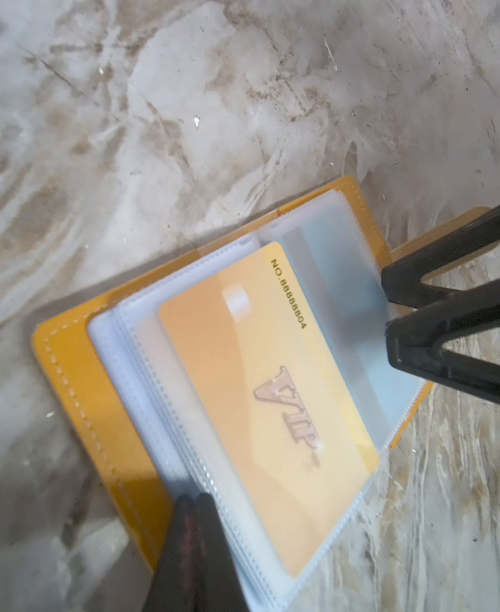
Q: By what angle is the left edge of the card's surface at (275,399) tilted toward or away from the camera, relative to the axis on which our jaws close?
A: 28° toward
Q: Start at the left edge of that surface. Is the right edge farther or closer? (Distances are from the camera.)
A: Farther
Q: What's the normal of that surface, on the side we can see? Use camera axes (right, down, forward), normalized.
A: [0.61, -0.22, -0.76]
